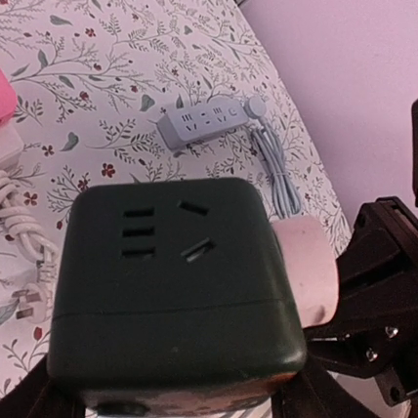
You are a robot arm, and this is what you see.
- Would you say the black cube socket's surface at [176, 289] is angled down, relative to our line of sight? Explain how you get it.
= Normal (right, down, forward): x=0.05, y=-0.67, z=-0.74
Result: no
